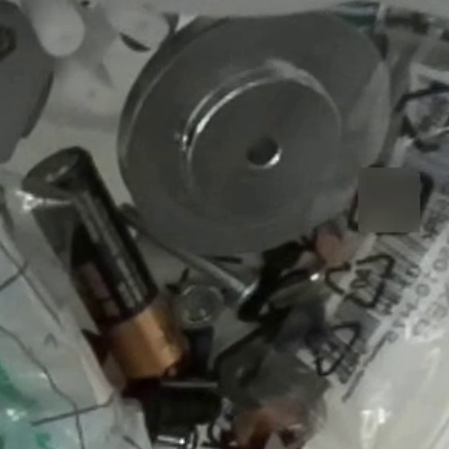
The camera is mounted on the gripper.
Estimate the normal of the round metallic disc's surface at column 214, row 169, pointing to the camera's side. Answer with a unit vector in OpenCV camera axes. (0.14, 0.42, -0.90)
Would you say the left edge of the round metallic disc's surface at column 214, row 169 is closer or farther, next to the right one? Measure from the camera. closer
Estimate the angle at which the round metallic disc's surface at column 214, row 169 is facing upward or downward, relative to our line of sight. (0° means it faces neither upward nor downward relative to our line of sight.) down by 22°
